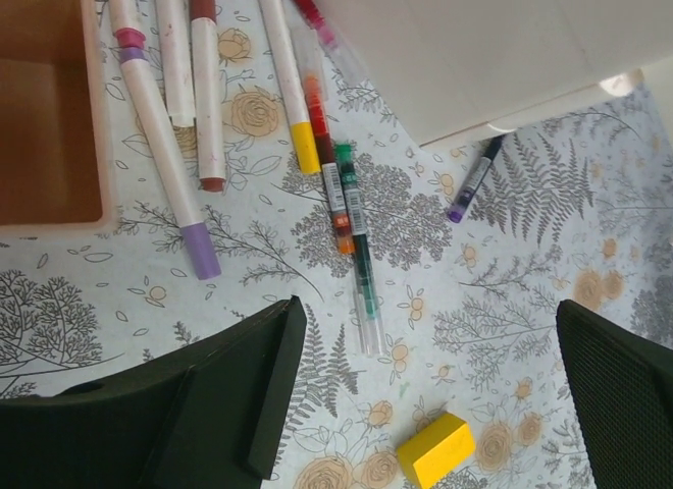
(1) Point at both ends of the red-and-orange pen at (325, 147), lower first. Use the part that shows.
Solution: (347, 254) and (301, 27)
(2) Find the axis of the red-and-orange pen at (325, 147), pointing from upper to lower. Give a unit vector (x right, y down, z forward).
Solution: [0.20, 0.98, 0.10]
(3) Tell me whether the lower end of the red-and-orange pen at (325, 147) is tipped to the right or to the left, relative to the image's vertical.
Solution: right
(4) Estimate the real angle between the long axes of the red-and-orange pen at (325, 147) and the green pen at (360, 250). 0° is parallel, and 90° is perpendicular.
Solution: 3°
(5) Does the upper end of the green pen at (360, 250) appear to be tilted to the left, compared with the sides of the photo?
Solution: yes
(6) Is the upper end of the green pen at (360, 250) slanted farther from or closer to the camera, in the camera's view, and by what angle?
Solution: 7° closer
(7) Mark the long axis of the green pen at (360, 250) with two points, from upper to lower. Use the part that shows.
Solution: (345, 143) and (375, 355)
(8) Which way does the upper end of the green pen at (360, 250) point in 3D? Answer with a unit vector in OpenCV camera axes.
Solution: [-0.14, -0.98, -0.10]
